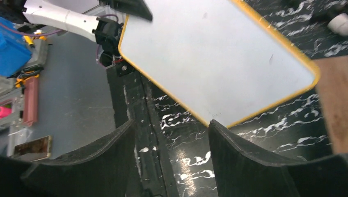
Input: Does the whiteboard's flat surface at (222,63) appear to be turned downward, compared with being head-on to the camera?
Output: yep
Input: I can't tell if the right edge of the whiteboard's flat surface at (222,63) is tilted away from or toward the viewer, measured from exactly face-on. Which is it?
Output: toward
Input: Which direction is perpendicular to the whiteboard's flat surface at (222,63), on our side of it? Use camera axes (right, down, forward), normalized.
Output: (-0.47, 0.59, -0.66)
